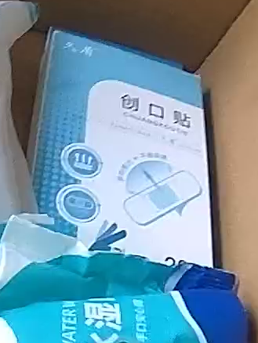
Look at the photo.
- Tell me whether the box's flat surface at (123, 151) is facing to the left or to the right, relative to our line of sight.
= right
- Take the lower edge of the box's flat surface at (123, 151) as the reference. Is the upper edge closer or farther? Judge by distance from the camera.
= farther
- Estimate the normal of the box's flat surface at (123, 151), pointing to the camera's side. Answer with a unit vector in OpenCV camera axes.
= [0.36, -0.54, -0.76]
